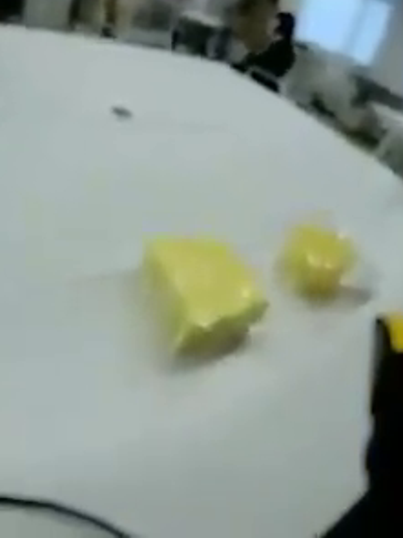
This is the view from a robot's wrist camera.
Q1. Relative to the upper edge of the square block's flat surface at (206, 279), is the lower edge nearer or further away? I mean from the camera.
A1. Nearer.

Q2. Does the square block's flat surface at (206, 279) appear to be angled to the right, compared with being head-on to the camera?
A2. Yes.

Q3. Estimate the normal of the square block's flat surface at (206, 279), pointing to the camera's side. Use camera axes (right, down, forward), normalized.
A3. x=0.38, y=-0.68, z=-0.63

